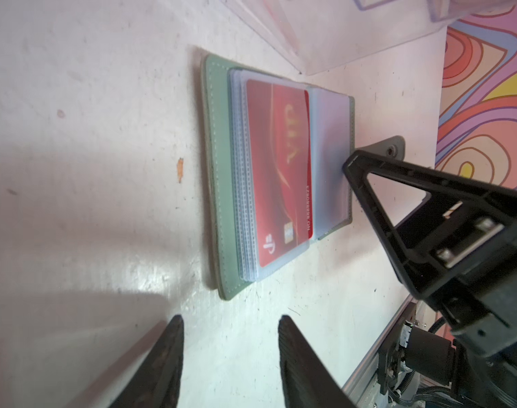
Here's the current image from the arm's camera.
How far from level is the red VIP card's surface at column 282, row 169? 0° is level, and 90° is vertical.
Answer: 0°.
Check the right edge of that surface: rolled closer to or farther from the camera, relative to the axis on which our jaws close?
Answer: Farther.
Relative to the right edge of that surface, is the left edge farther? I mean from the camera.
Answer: Nope.
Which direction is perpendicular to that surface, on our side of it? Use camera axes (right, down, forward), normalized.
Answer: [0.74, 0.09, -0.66]
